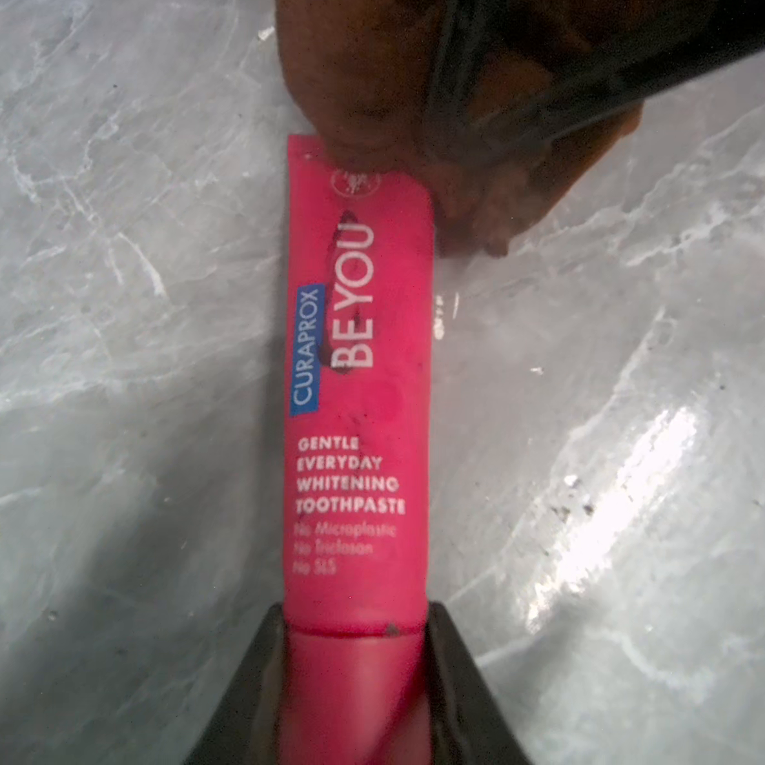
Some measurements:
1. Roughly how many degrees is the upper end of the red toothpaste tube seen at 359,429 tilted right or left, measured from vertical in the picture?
1° right
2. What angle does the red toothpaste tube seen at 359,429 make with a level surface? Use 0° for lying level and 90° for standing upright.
3°
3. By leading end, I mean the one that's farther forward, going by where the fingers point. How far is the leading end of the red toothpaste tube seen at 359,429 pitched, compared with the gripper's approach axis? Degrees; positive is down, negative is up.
-49
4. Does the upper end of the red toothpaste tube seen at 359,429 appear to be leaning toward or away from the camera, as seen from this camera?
away
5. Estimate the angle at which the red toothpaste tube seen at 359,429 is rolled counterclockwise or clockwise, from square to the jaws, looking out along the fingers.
2° clockwise
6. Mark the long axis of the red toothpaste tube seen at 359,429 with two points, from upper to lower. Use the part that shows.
365,138 and 350,764
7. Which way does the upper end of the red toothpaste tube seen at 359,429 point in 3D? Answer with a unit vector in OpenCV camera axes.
(0.01, -0.97, 0.24)
